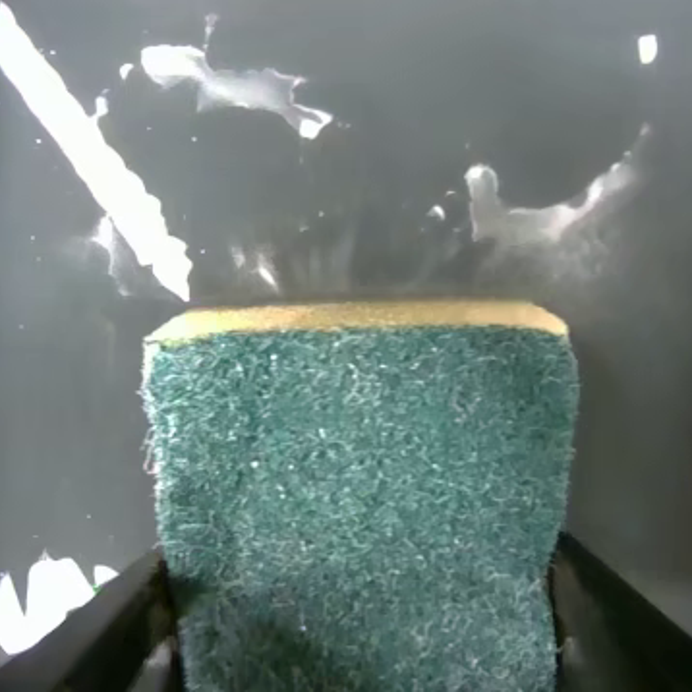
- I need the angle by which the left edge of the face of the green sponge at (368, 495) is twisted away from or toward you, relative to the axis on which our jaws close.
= 1° away from me.
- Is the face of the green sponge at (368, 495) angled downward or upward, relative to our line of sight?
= Downward.
